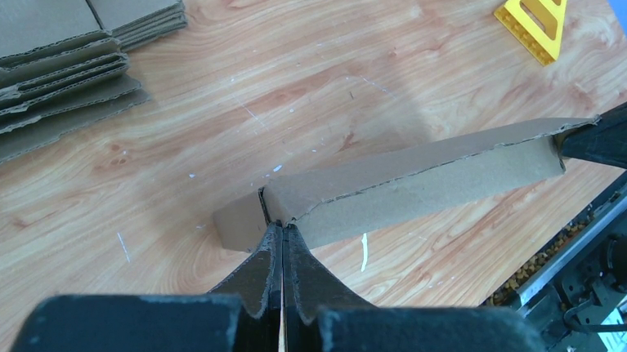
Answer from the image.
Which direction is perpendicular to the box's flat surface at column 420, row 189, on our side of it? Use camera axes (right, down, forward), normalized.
(0.42, -0.05, -0.91)
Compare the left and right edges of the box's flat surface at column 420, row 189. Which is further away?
Right
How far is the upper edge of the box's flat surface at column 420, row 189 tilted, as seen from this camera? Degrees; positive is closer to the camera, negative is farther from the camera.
-1
